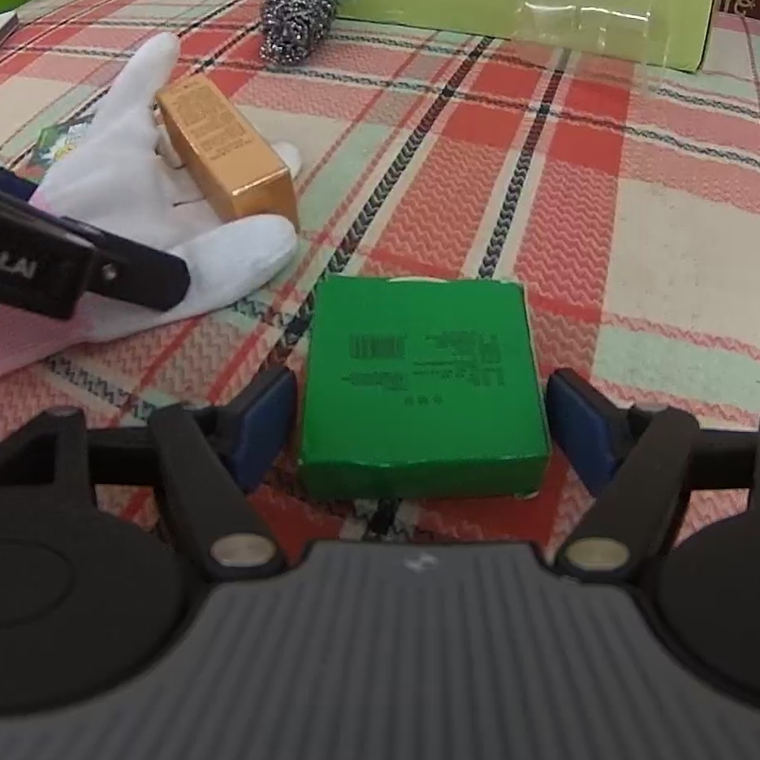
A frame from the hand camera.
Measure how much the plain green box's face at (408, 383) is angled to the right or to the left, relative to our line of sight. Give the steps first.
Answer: Normal (right, down, forward): (-0.07, -0.56, -0.83)
Result: to the left by 2 degrees
